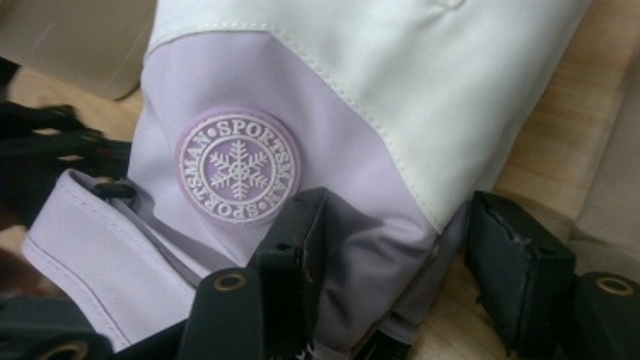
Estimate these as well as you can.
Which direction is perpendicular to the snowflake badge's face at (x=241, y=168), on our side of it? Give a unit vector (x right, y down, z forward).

x=-0.02, y=0.19, z=-0.98

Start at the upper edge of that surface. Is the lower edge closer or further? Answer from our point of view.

Further

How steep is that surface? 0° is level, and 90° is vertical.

46 degrees

